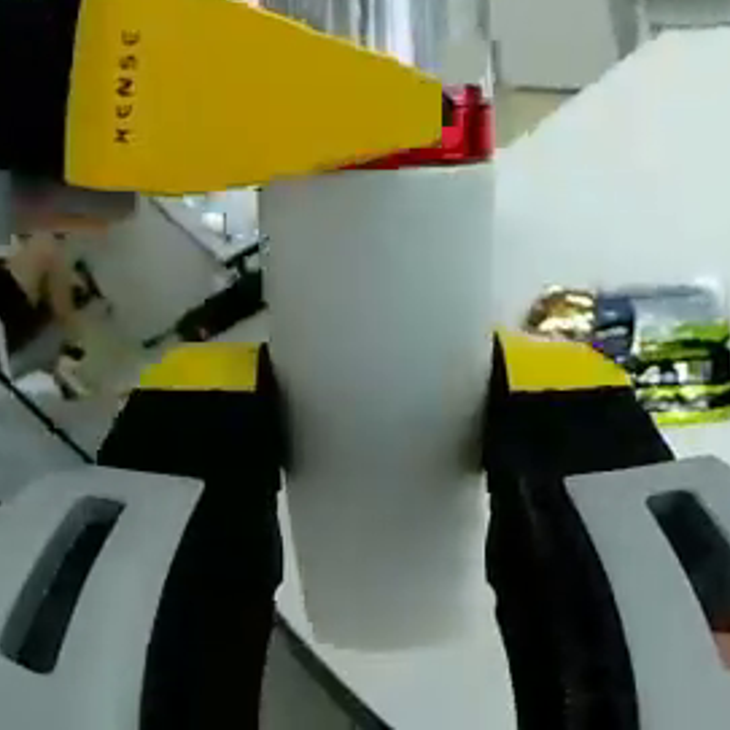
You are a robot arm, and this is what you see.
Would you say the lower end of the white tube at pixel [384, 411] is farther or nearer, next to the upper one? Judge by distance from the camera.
Farther.

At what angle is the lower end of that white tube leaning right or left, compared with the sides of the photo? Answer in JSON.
{"direction": "right", "degrees": 1}

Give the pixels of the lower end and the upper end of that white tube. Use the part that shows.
[390, 648] and [379, 166]

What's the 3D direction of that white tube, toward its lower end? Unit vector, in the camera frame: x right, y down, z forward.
[0.03, 0.89, 0.46]

